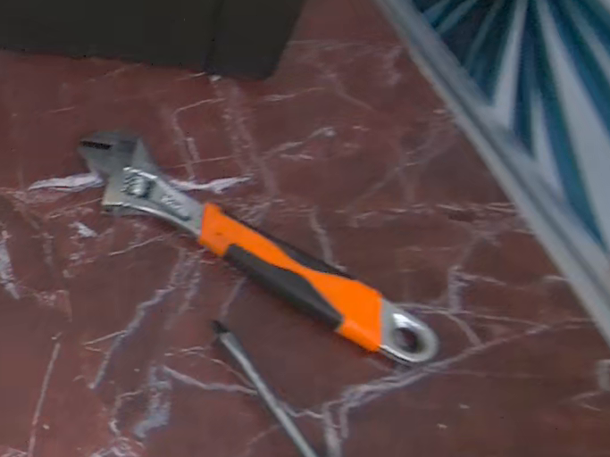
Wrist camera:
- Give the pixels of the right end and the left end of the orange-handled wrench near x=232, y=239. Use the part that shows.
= x=432, y=357 and x=78, y=147
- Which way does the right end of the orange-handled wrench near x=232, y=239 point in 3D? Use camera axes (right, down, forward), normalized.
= [0.85, 0.52, -0.04]
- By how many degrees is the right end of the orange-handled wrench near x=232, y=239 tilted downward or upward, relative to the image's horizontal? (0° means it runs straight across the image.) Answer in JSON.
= {"direction": "down", "degrees": 31}
